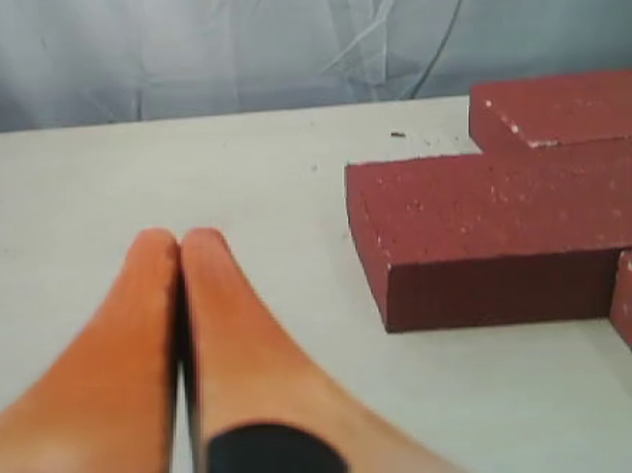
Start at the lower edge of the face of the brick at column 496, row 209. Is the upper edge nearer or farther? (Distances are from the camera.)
farther
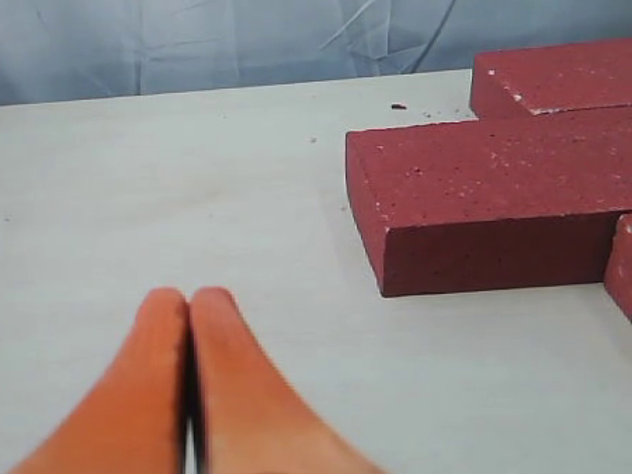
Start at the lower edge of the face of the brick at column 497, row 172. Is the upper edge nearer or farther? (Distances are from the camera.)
farther
